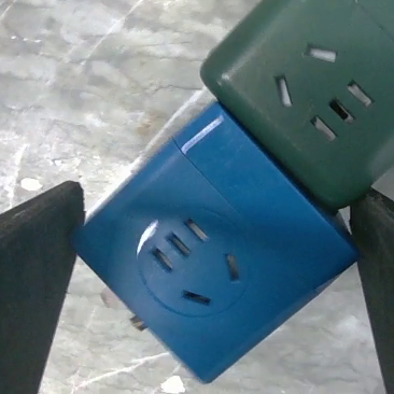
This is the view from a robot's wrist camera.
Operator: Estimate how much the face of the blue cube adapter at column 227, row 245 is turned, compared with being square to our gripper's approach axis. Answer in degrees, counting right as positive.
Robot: -4
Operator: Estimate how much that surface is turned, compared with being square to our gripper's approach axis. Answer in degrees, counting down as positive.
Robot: -44
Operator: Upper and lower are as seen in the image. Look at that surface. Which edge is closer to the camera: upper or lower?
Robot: upper
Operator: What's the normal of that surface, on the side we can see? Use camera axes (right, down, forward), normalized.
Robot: x=-0.13, y=0.24, z=-0.96
